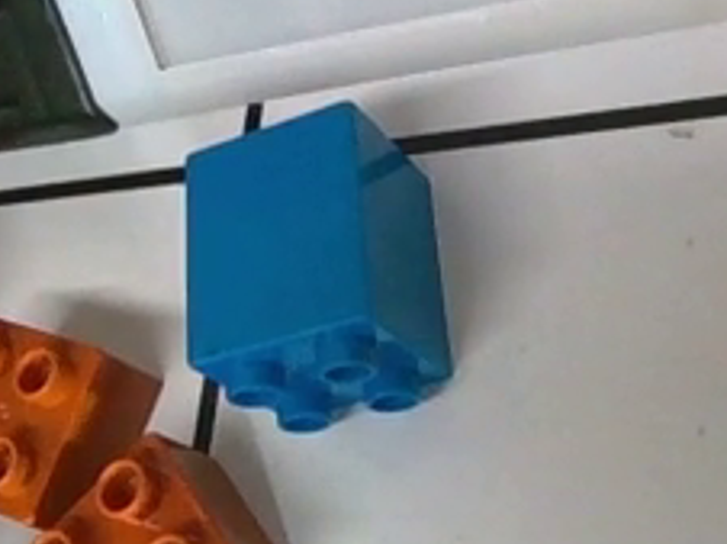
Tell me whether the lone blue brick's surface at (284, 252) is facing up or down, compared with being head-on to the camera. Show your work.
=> Normal (right, down, forward): x=-0.44, y=-0.35, z=-0.83
Result: up
